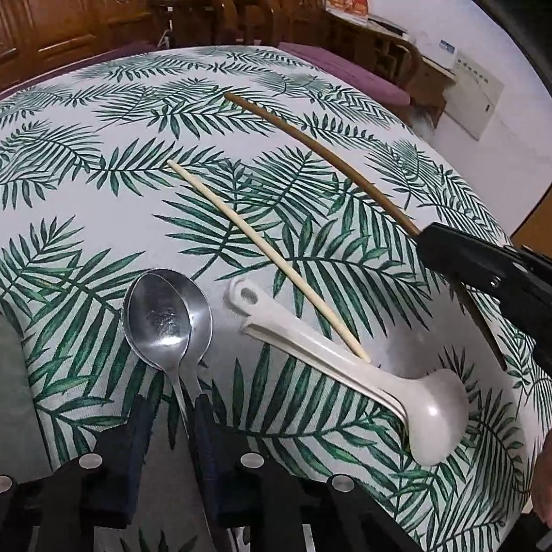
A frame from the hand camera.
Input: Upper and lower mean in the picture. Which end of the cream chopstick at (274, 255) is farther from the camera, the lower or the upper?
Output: upper
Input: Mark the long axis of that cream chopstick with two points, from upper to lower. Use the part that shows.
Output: (167, 161) and (367, 363)
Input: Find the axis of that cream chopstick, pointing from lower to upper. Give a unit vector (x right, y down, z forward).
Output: x=-0.67, y=-0.70, z=0.26
